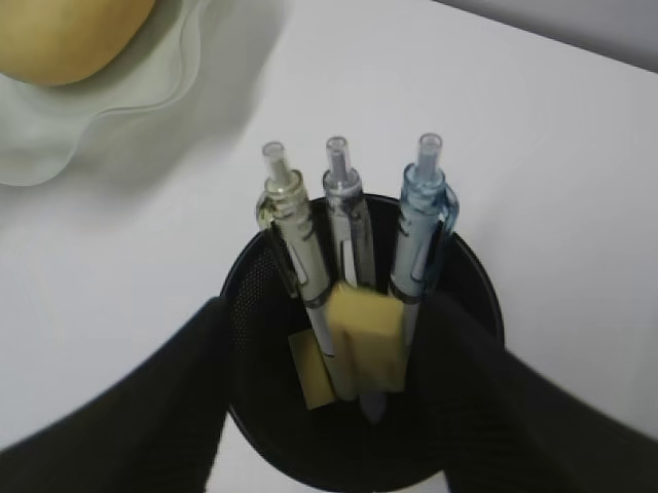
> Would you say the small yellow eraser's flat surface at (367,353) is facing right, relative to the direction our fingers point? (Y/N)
N
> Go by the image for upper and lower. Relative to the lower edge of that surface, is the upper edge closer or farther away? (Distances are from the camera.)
closer
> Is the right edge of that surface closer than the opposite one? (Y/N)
Y
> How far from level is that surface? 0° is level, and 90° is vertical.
64 degrees
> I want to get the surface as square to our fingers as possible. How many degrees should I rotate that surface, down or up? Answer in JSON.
{"turn": "up", "degrees": 27}
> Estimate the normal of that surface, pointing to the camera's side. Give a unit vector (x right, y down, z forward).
x=-0.21, y=0.79, z=-0.58
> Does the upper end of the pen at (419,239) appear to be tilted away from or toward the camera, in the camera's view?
toward
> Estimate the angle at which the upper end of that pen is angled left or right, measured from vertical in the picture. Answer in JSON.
{"direction": "right", "degrees": 8}
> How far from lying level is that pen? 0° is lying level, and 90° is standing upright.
62 degrees
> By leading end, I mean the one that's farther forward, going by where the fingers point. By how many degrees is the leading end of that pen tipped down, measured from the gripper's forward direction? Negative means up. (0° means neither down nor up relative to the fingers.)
65
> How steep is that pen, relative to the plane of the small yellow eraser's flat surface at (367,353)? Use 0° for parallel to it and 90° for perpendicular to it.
1 degree
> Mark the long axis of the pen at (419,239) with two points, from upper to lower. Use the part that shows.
(433,133) and (405,344)
